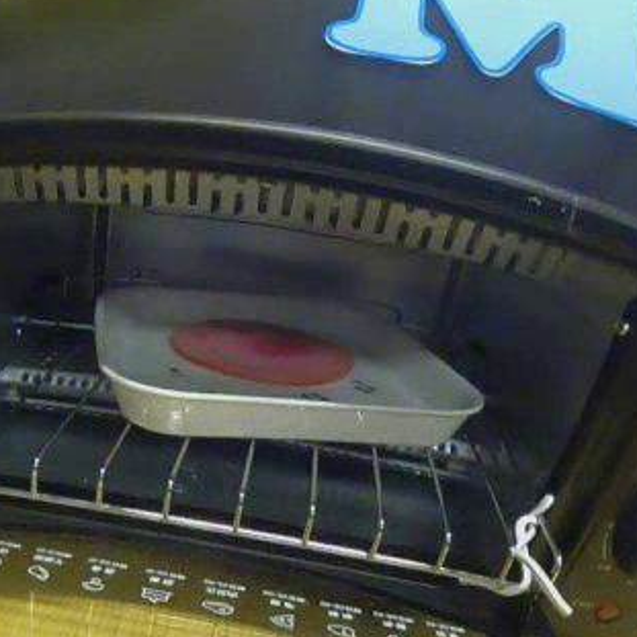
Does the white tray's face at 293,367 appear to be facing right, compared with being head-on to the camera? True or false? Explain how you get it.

Normal (right, down, forward): (0.19, -0.93, -0.33)
Result: True

